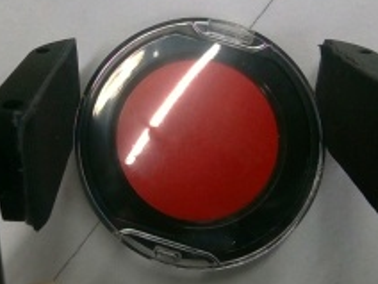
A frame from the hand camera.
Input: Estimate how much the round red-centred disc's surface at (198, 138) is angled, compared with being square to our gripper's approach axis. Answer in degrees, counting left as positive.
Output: -1
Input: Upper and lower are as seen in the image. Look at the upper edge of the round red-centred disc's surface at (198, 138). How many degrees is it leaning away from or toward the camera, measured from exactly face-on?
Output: away by 6°
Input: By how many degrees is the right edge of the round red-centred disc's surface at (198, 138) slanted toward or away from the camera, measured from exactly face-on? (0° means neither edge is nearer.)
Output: away by 5°
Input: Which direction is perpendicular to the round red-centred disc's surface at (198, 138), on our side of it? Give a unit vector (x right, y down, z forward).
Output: (0.06, -0.10, -0.99)
